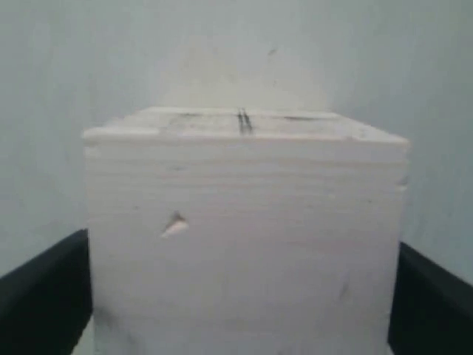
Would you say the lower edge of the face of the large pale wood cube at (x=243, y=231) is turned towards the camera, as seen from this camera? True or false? False.
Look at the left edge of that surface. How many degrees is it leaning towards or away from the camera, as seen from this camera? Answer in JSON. {"direction": "none", "degrees": 0}
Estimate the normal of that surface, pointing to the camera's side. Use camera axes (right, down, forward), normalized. x=-0.02, y=0.26, z=-0.97
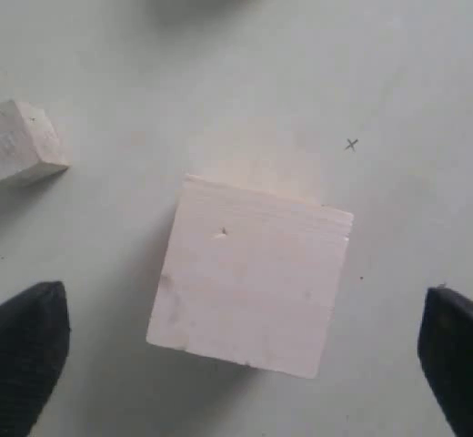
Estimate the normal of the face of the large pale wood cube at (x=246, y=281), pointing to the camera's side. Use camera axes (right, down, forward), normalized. x=-0.01, y=0.04, z=-1.00
